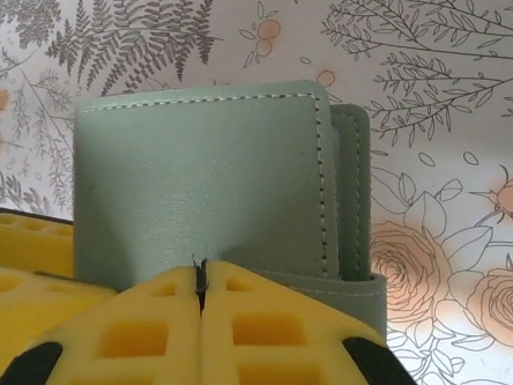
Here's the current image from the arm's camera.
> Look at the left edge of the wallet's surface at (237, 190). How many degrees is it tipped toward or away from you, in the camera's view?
away from me by 8°
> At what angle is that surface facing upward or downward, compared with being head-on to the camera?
downward by 4°
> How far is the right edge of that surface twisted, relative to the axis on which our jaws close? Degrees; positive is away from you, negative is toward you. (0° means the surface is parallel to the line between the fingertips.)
-13
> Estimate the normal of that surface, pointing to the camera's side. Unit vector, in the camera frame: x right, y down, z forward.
x=-0.09, y=0.08, z=-0.99
